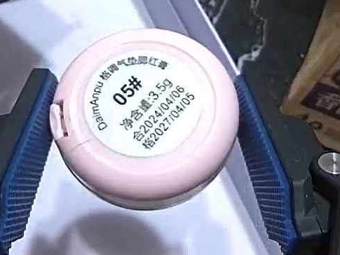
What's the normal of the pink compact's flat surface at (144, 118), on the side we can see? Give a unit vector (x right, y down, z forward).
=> (-0.01, -0.30, -0.95)
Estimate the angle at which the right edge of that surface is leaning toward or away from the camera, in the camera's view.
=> Toward by 3 degrees
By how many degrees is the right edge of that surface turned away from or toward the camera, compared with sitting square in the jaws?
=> Toward by 3 degrees
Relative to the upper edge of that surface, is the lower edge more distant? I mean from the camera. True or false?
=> False
